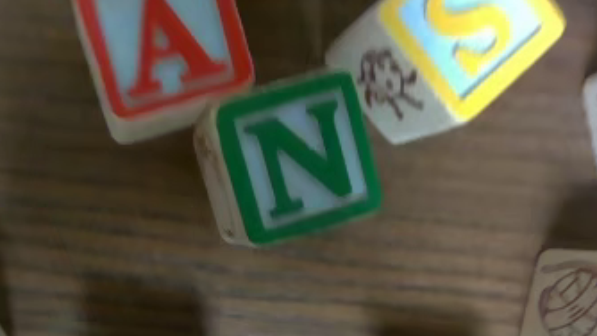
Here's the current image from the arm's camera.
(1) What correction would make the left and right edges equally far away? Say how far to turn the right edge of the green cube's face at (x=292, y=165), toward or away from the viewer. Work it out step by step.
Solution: Normal (right, down, forward): [0.30, -0.10, -0.95]
Result: turn it 17 degrees toward the viewer
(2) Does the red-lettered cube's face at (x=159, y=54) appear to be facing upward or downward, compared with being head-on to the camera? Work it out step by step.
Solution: Normal (right, down, forward): [0.29, -0.09, -0.95]
Result: upward
